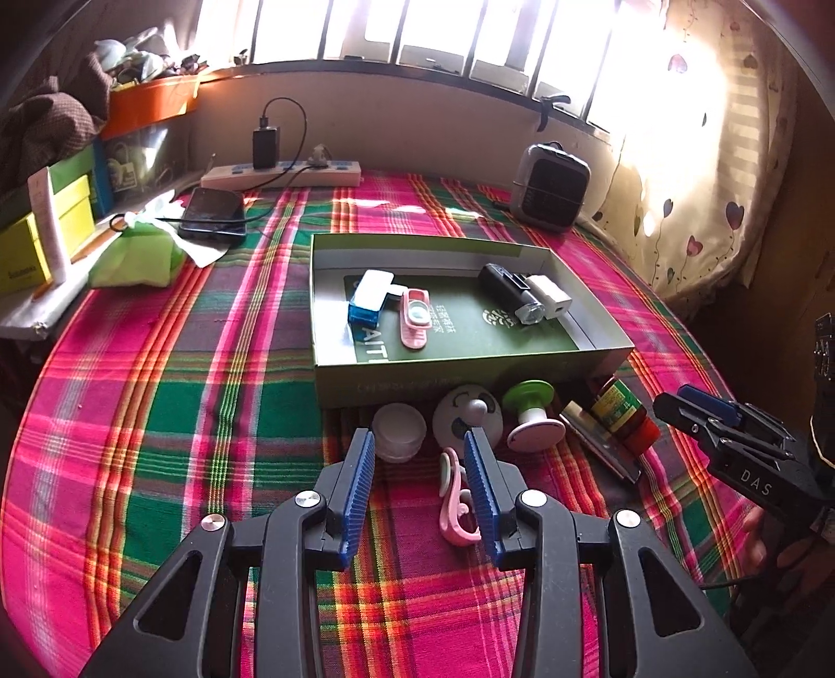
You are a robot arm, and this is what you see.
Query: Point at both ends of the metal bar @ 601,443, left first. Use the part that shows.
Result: 564,406 and 637,480
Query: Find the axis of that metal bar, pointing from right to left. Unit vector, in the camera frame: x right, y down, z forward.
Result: [-0.62, -0.61, 0.50]
